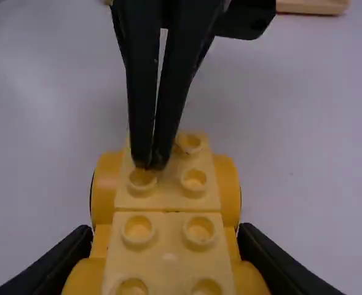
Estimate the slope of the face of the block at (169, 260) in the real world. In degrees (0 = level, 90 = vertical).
3°

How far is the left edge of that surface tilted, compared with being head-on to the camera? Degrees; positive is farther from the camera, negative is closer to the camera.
0

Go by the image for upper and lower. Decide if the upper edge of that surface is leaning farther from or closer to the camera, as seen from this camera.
farther

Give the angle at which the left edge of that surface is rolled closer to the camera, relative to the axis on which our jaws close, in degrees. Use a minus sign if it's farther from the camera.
0

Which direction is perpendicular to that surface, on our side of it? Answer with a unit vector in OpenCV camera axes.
x=0.04, y=-0.70, z=-0.72

